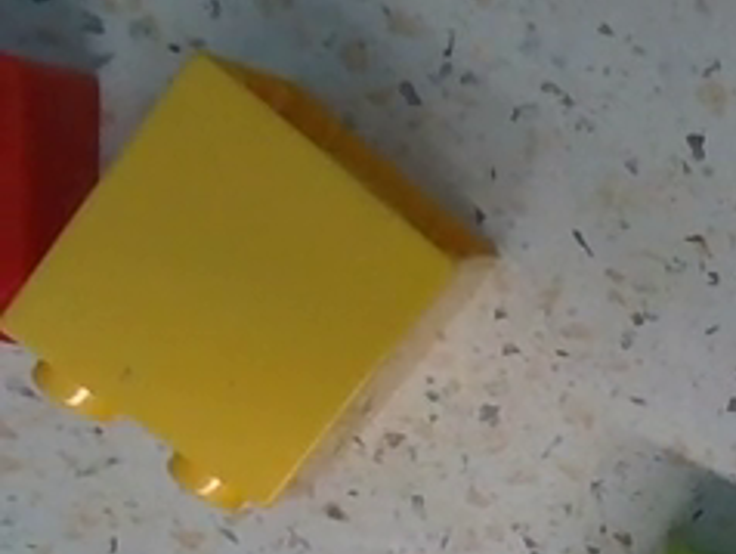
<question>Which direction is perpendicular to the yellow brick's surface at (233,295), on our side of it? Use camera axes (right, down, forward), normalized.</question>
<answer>(-0.22, 0.08, -0.97)</answer>
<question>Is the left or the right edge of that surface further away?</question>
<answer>the left edge</answer>
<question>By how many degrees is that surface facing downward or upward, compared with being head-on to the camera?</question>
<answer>6° downward</answer>
